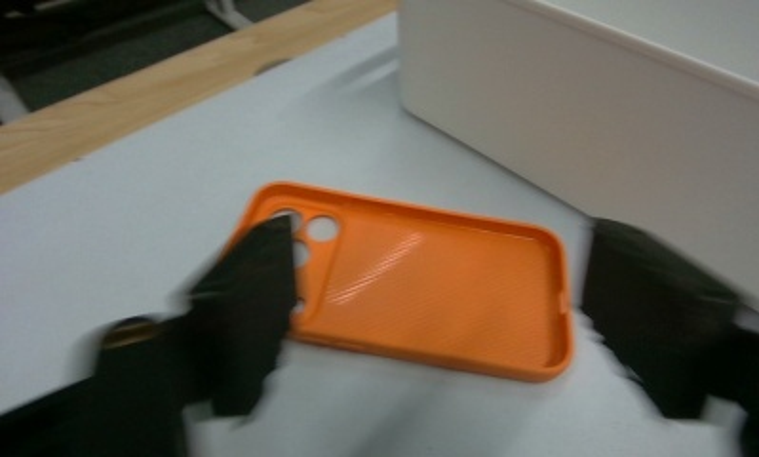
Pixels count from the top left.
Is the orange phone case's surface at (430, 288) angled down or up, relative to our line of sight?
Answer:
up
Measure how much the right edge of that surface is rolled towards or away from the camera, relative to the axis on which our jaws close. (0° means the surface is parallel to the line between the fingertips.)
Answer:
away by 3°
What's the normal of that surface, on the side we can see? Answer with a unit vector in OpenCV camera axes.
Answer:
[0.00, -0.59, -0.81]
